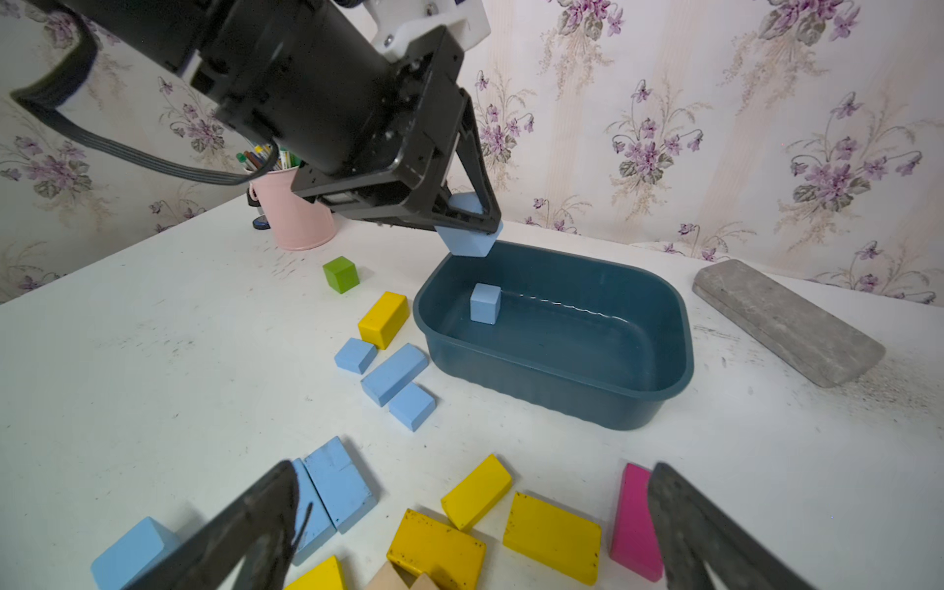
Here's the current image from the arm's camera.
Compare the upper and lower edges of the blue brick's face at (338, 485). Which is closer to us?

The lower edge.

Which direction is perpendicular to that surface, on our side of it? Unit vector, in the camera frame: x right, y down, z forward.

(-0.02, -0.78, -0.63)

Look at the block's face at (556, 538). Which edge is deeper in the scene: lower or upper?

The upper edge.

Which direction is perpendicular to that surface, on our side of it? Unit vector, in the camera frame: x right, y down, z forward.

(-0.02, -0.75, -0.66)

